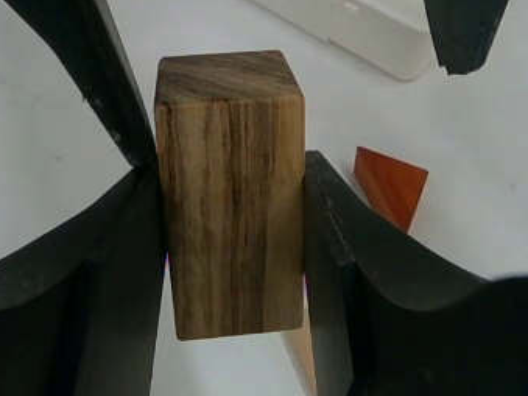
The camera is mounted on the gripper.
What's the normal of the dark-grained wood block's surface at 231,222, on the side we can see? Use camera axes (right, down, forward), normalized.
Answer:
(0.12, 0.51, -0.85)
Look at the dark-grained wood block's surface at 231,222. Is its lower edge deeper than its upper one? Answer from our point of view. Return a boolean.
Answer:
True
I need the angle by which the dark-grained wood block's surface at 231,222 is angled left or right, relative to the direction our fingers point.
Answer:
8 deg right
